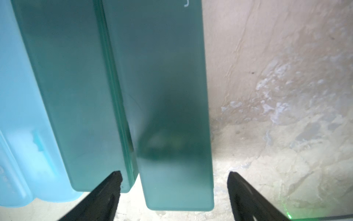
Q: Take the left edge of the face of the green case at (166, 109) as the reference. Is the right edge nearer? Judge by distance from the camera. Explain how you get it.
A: Normal (right, down, forward): (-0.14, 0.24, -0.96)
Result: yes
